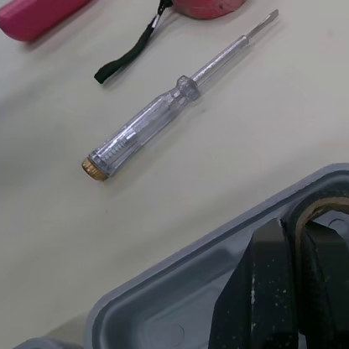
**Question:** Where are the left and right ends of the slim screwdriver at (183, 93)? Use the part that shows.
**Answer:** (88, 174) and (279, 12)

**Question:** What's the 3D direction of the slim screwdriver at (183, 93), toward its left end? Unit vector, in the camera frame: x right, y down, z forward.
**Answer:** [-0.73, 0.68, -0.03]

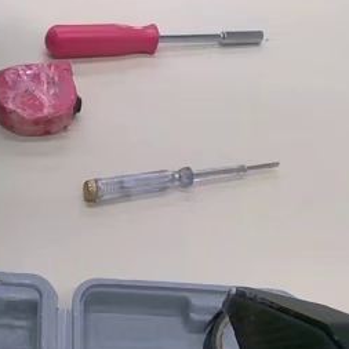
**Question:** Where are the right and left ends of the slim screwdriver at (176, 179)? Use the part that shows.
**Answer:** (279, 165) and (83, 192)

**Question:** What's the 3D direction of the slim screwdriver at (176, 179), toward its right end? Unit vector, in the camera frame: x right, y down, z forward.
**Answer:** [0.88, -0.11, 0.46]

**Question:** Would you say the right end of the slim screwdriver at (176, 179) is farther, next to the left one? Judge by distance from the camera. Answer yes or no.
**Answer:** yes

